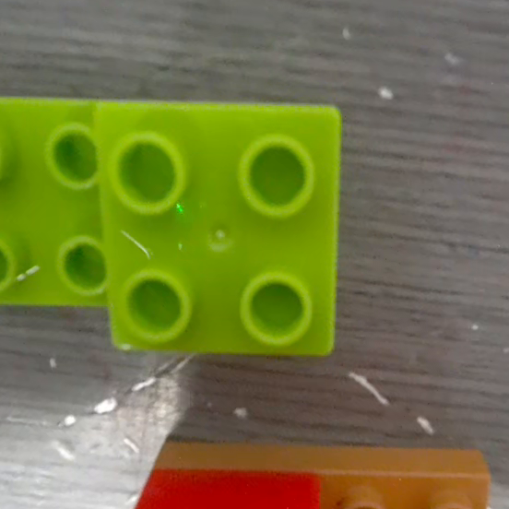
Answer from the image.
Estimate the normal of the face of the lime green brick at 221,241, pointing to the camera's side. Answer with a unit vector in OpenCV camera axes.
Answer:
x=-0.17, y=0.19, z=-0.97
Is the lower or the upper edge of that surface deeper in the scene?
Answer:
The lower edge
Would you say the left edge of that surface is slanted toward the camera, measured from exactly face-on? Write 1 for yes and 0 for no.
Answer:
0
